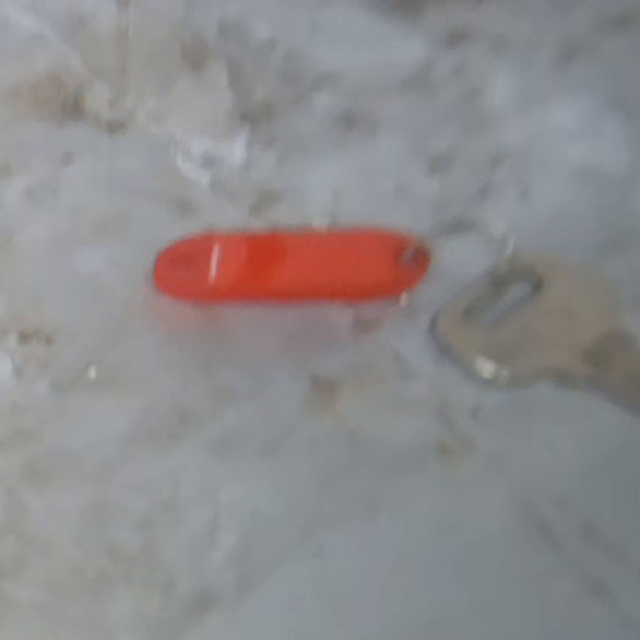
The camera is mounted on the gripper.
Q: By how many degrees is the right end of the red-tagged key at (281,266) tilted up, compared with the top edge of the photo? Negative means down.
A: 1
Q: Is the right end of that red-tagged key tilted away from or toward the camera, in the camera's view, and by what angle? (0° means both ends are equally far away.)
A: Away from the camera by 4°.
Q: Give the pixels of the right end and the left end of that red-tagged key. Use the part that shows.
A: (430,263) and (154,269)
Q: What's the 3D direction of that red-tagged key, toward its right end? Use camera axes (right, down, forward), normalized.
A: (0.99, 0.14, 0.11)
